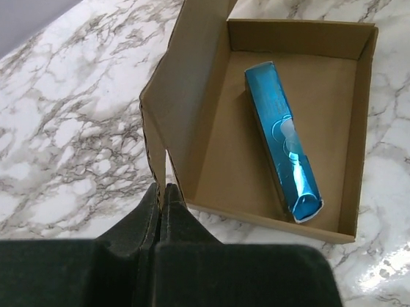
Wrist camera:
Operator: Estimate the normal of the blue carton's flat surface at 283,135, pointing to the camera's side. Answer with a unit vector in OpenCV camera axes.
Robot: x=-0.18, y=-0.31, z=-0.93
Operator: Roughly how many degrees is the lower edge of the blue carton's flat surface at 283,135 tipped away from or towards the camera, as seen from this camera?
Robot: towards the camera by 22 deg
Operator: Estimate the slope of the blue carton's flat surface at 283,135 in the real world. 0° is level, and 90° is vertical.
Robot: 2 deg
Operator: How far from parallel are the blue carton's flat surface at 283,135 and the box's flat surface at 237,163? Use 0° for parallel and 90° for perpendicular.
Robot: 3 deg
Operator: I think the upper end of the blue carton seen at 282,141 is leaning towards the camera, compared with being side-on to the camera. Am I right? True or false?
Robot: false
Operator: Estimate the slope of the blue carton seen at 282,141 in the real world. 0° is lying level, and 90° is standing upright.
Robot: 0 deg
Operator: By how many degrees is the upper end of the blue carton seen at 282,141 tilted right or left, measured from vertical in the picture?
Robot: left by 18 deg
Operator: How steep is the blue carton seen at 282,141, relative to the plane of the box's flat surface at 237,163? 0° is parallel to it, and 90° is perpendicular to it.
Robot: 0 deg
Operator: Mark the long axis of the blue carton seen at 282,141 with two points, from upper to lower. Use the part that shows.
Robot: 256,65 and 308,220
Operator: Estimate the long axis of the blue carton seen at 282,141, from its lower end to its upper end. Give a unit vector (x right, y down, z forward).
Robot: x=-0.20, y=-0.92, z=0.34
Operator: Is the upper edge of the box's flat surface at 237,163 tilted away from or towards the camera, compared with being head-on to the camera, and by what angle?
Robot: away from the camera by 17 deg
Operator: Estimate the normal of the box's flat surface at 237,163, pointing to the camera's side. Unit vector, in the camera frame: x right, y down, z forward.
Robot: x=-0.14, y=-0.32, z=-0.94
